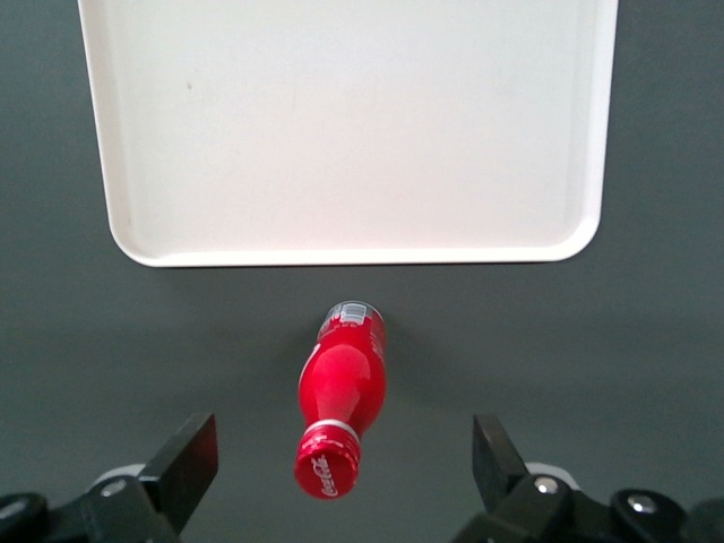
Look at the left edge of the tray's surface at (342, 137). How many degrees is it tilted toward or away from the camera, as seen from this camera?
away by 4 deg

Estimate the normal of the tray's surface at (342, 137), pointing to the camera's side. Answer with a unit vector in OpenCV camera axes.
x=-0.02, y=0.20, z=-0.98

